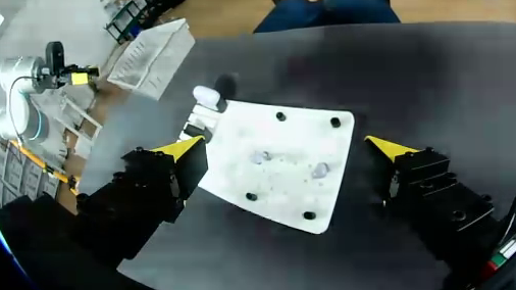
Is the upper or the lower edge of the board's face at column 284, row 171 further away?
Upper
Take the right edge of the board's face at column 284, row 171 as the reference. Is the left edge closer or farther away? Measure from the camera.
Farther away
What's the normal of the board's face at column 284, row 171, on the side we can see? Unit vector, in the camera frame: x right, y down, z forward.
(-0.48, -0.35, -0.80)
